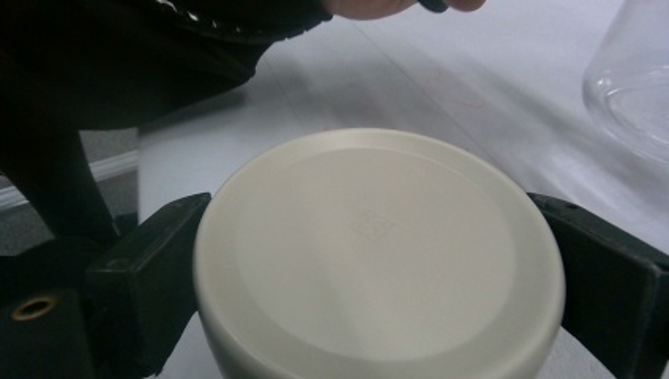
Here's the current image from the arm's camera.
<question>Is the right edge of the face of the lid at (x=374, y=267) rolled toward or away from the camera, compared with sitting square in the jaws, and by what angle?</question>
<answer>0 deg</answer>
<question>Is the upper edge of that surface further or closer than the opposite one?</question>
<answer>Further</answer>
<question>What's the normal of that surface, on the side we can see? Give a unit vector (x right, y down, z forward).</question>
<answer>x=0.01, y=-0.68, z=-0.73</answer>
